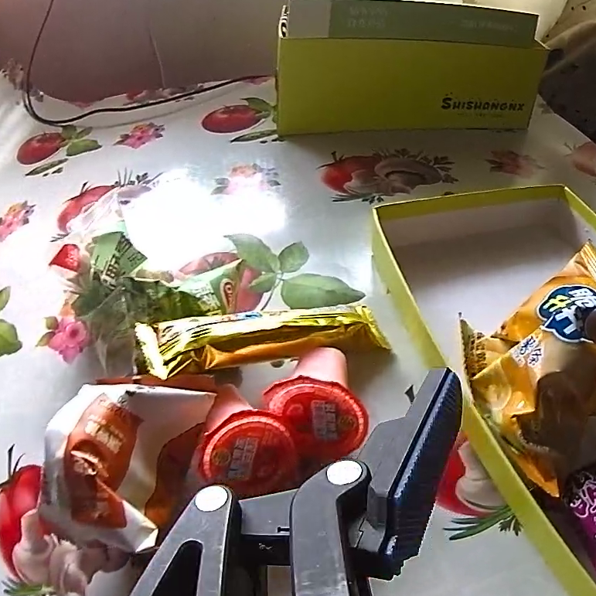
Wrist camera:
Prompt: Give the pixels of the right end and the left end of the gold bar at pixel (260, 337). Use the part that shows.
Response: (385, 318) and (138, 353)

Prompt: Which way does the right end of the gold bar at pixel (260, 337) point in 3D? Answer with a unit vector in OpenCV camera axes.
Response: (0.92, -0.10, 0.38)

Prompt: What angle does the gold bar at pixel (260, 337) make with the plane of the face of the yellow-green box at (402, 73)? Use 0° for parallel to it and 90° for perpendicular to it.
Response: 14 deg

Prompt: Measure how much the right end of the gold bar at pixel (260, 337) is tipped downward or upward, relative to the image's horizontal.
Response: Upward by 8 deg

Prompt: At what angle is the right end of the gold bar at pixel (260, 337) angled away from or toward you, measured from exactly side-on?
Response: Away from me by 18 deg

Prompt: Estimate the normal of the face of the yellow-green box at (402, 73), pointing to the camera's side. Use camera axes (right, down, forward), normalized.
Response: (0.10, 0.71, -0.70)

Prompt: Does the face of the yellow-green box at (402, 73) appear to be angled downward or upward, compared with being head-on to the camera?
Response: Downward

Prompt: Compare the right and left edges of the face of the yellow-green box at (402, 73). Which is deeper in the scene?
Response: The right edge

